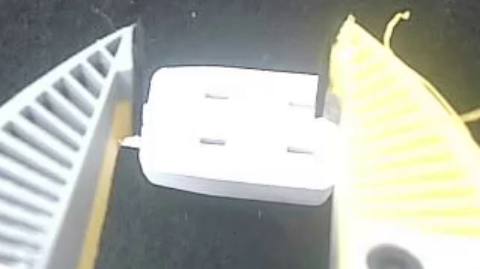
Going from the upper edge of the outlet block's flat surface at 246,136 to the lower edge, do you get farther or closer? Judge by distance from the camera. Closer.
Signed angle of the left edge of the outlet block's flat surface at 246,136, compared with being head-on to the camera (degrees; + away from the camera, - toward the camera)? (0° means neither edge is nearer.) -3
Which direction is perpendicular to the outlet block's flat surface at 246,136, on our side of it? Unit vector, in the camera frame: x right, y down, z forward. x=0.03, y=-0.30, z=-0.95
